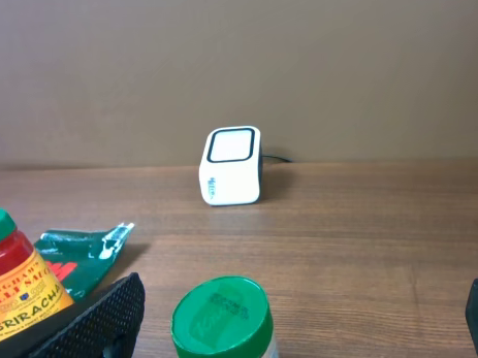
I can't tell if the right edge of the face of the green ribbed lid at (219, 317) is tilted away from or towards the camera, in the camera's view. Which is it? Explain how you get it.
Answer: Normal (right, down, forward): [-0.18, -0.88, -0.44]
Result: towards
